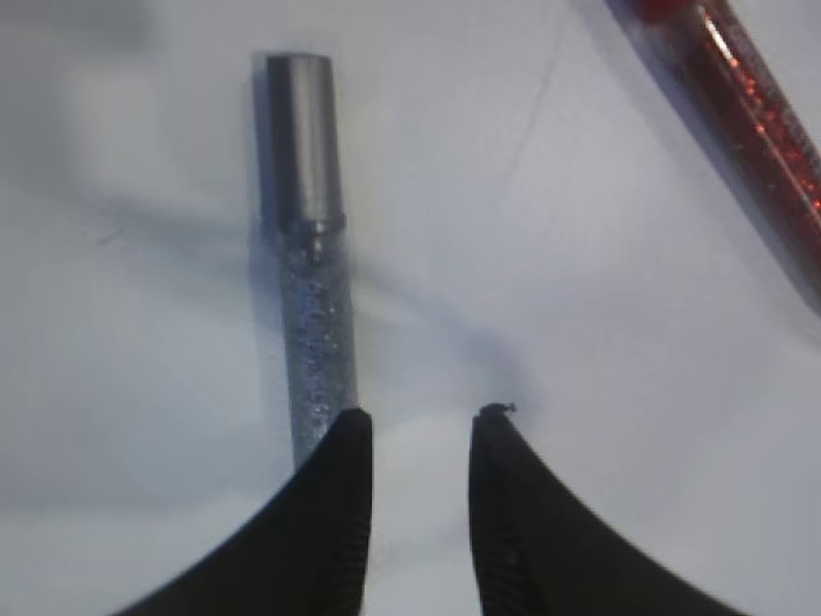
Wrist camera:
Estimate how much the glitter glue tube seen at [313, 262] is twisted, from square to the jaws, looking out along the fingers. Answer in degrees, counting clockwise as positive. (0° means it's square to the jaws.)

-1

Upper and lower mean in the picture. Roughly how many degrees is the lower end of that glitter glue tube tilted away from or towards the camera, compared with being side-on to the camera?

Away by 17 deg.

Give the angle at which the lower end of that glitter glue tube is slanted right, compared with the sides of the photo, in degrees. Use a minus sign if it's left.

4

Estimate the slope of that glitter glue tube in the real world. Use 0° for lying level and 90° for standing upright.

0 deg.

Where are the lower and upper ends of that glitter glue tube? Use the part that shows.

[326, 463] and [298, 54]

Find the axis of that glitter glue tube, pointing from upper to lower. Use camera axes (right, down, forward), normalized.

(0.02, 0.94, 0.34)

